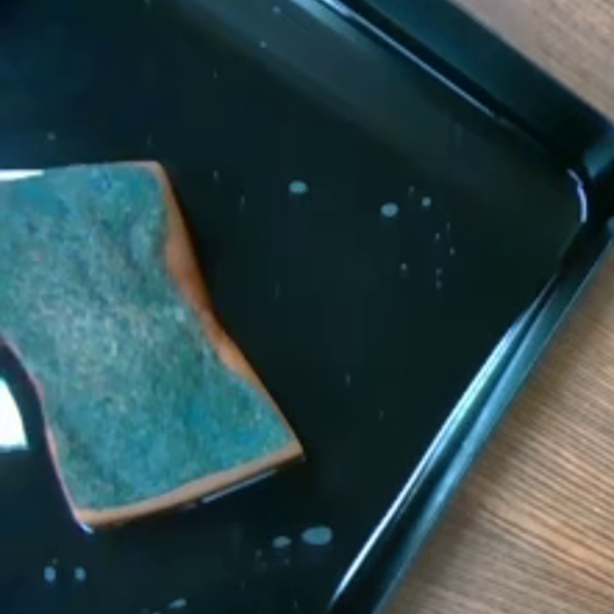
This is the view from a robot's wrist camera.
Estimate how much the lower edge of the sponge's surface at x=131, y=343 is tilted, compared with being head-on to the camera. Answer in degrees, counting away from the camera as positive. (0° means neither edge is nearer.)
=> -8
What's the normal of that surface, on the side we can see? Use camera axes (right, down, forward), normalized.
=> (0.00, -0.18, -0.98)
